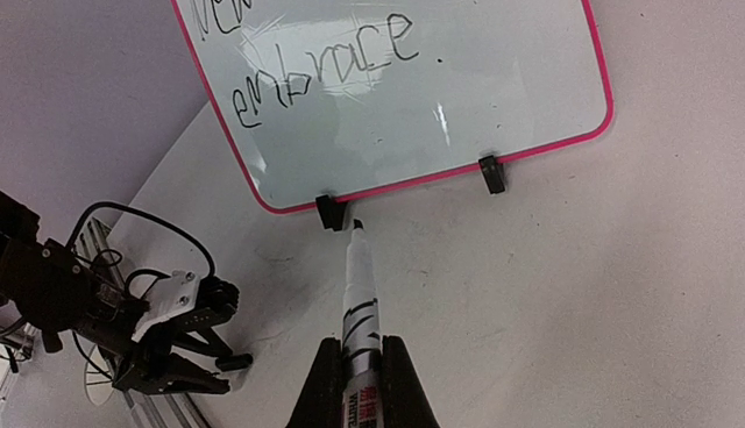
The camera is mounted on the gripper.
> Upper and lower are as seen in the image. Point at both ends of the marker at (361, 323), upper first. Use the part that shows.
(360, 220) and (363, 427)
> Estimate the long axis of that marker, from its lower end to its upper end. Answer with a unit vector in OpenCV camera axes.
(-0.03, -0.50, 0.87)
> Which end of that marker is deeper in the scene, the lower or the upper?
Upper
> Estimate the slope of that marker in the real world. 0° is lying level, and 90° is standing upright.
26°
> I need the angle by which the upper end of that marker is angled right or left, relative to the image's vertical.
Left by 1°
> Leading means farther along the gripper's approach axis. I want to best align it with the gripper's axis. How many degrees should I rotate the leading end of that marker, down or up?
Turn it up by 5°
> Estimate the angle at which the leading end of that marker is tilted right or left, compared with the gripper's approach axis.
Left by 1°
